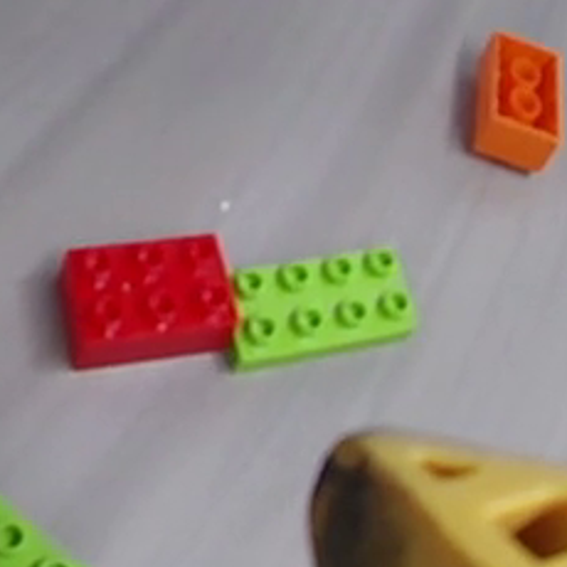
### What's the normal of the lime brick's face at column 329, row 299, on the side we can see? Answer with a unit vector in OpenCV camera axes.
[0.31, -0.47, -0.83]

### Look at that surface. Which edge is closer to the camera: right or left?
left

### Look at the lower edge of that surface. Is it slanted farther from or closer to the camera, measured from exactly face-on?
closer

